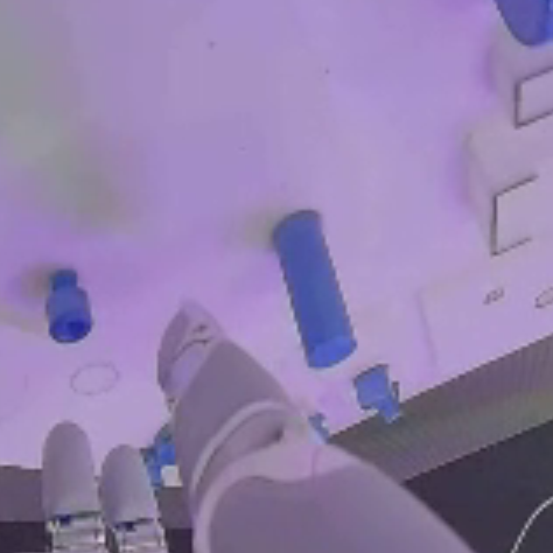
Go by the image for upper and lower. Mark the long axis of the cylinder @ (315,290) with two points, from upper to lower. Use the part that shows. (290,215) and (337,364)
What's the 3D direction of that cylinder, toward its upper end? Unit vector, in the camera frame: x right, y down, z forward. [-0.29, -0.79, 0.54]
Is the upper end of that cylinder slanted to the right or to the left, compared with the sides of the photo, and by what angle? left by 18 degrees
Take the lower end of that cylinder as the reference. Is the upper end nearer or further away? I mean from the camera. further away
